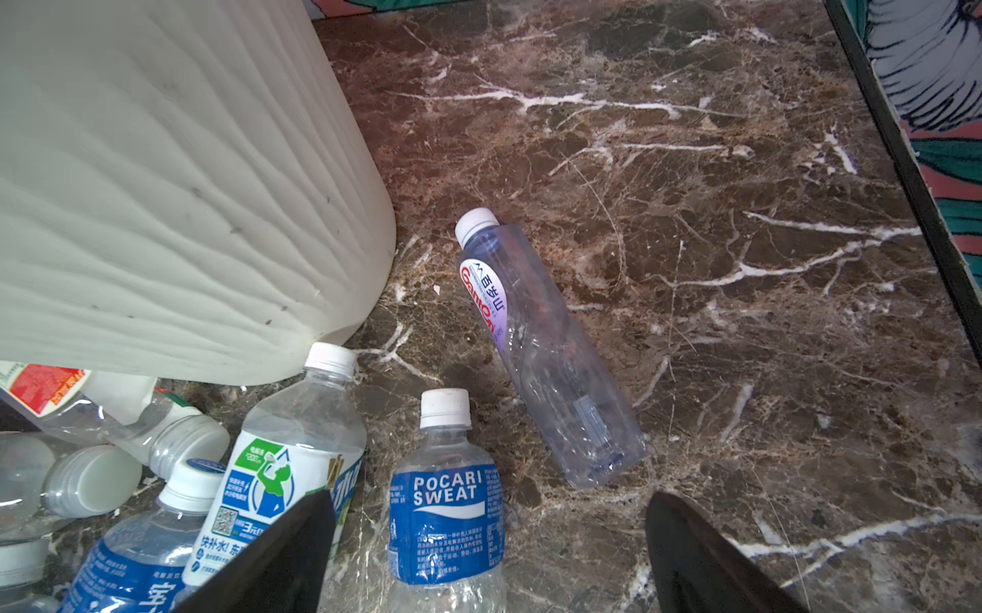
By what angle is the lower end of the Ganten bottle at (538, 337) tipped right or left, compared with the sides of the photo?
28 deg right
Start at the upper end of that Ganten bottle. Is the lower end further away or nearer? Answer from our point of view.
Nearer
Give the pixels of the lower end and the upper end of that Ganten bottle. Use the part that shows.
(612, 480) and (471, 209)
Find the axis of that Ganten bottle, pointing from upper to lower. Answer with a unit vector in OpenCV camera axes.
x=0.44, y=0.84, z=-0.33
